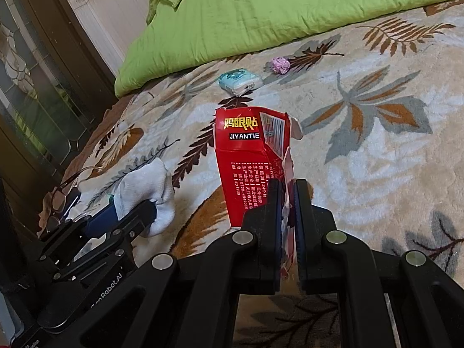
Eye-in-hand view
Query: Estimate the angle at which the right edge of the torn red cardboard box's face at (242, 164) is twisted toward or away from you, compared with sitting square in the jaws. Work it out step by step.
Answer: Normal (right, down, forward): [-0.47, 0.35, -0.81]
Line between the fingertips: [0.98, 0.02, -0.19]
Result: Toward me by 17°
